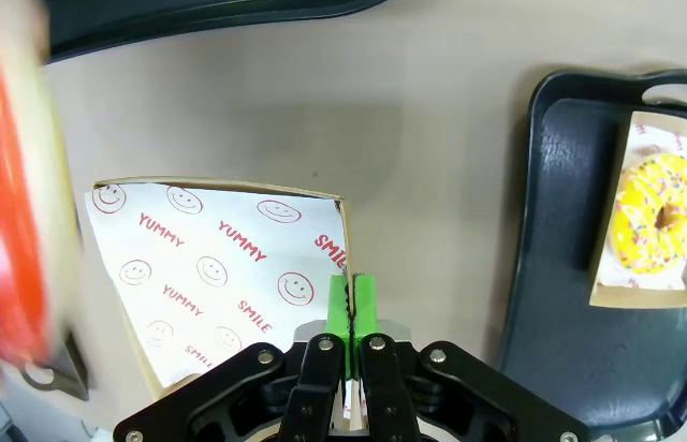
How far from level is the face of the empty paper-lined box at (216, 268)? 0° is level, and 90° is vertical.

7 degrees

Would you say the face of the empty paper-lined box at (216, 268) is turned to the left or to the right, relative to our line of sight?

left

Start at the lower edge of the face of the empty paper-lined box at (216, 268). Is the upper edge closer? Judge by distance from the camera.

yep

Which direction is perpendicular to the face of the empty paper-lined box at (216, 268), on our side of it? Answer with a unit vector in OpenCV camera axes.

x=-0.08, y=0.43, z=-0.90

